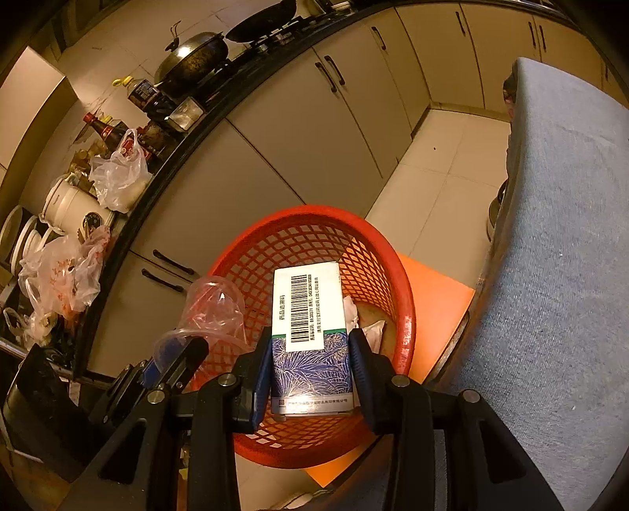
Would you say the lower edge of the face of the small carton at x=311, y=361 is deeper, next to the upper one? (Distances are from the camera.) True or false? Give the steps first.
Normal (right, down, forward): [-0.10, -0.55, -0.83]
Result: False.
